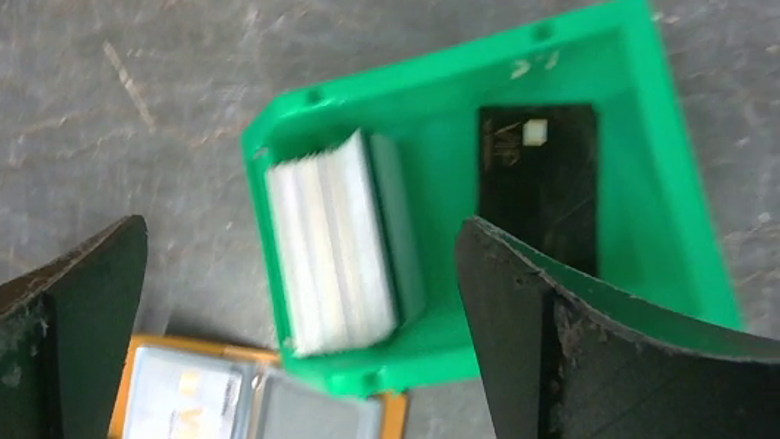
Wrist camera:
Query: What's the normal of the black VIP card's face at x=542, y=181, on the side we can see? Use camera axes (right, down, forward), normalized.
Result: (-0.17, 0.01, -0.99)
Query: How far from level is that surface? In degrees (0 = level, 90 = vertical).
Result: 1°
